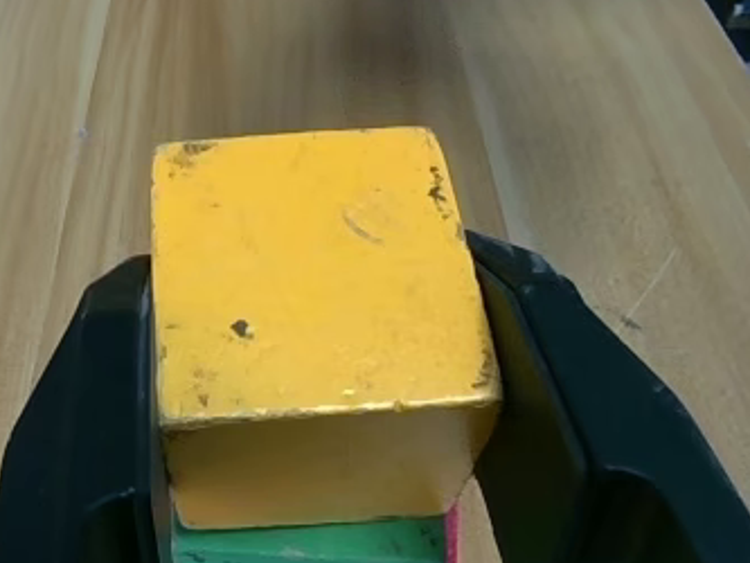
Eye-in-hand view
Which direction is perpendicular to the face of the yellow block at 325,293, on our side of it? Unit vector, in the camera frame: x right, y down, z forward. x=0.11, y=-0.54, z=-0.83
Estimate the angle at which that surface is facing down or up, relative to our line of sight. up by 32 degrees
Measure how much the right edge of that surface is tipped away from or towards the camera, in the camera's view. away from the camera by 5 degrees
